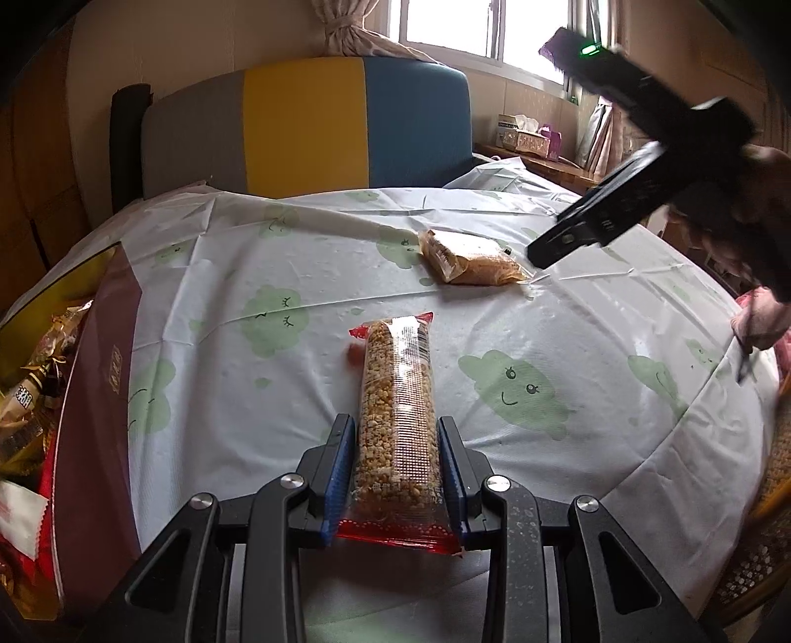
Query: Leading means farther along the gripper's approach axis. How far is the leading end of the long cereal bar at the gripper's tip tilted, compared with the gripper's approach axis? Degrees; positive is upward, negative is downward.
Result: 27
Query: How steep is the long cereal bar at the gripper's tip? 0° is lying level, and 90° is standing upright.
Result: 1°
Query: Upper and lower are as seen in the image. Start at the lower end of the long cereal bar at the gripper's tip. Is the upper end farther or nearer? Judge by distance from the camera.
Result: farther
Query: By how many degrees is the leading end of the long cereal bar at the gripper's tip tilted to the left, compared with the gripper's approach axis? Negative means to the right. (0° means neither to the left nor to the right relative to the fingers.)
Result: -1
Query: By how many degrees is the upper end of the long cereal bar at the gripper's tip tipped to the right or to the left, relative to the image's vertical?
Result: 0°
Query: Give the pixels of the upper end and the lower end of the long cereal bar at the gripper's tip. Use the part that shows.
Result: column 396, row 317 and column 397, row 509
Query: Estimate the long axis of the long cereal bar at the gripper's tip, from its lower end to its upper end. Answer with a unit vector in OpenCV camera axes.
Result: x=0.00, y=-0.62, z=0.79
